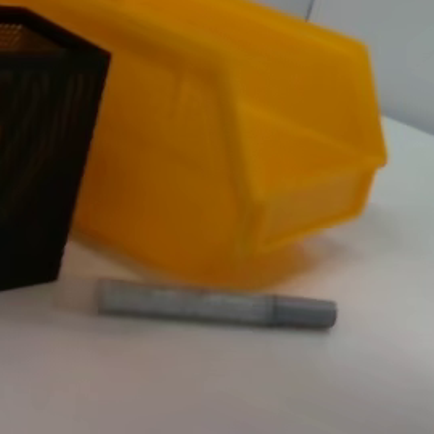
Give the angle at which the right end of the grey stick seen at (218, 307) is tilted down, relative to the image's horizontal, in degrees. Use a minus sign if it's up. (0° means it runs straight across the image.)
5

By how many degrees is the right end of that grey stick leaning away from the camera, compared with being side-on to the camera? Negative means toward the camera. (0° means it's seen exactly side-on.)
14

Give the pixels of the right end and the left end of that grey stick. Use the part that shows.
(336, 318) and (94, 297)

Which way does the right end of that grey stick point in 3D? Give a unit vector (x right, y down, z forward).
x=0.97, y=0.14, z=0.22

